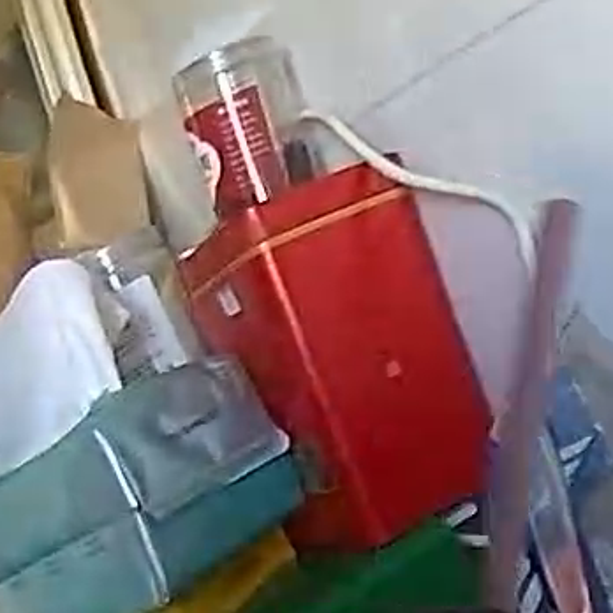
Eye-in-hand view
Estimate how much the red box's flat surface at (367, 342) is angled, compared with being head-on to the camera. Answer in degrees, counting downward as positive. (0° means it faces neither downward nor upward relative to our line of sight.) -6
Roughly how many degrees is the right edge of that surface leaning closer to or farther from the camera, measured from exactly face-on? 20 degrees farther from the camera
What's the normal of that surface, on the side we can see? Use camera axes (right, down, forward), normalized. x=0.29, y=-0.13, z=-0.95
